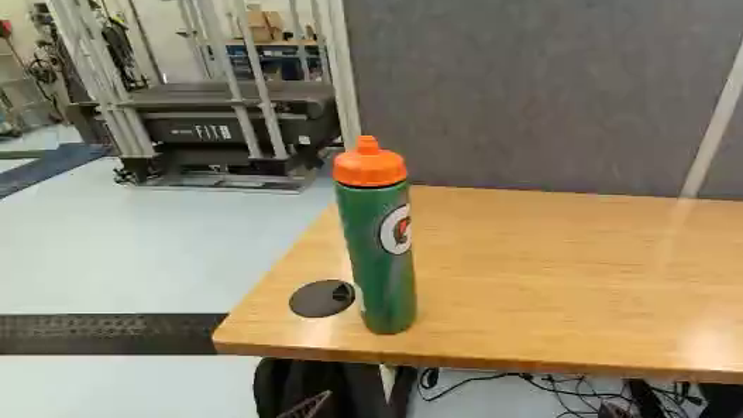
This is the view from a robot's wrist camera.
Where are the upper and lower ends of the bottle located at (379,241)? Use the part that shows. (364,134) and (393,334)
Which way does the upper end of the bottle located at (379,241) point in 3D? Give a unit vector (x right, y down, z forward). x=-0.11, y=-0.94, z=-0.33
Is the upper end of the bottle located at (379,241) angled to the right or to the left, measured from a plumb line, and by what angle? 0 degrees
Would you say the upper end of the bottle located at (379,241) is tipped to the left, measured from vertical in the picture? yes
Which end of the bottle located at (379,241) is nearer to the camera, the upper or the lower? upper
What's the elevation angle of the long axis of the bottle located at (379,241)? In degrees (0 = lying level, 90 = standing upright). 88 degrees
